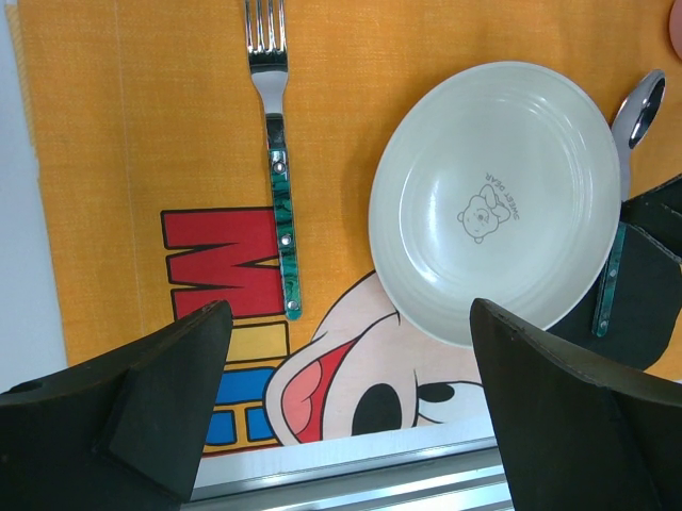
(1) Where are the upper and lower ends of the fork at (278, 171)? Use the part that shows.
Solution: (260, 0) and (295, 319)
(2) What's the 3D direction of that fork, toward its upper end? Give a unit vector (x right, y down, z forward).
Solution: x=-0.08, y=-0.98, z=-0.19
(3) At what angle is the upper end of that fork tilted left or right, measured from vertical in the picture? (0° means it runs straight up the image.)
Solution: left by 6 degrees
